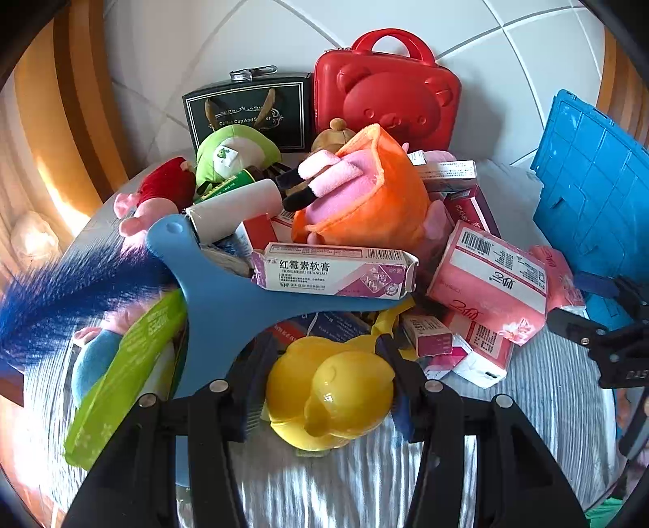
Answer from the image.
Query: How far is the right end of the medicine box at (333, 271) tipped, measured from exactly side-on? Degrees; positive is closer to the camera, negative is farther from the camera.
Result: 1
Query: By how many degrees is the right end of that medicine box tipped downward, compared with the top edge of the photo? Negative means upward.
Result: 5
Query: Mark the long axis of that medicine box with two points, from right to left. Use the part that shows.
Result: (416, 279) and (251, 264)
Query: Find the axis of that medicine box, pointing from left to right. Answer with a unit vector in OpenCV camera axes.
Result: [0.99, 0.09, -0.06]
